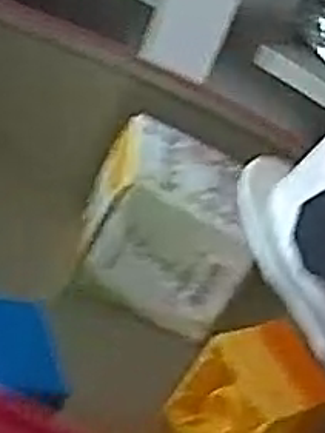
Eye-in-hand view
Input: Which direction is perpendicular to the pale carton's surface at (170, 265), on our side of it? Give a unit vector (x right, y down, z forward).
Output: (-0.06, 0.54, -0.84)
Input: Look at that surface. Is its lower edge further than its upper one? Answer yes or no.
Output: yes
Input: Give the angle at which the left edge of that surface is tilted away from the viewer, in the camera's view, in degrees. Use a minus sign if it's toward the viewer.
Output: 5
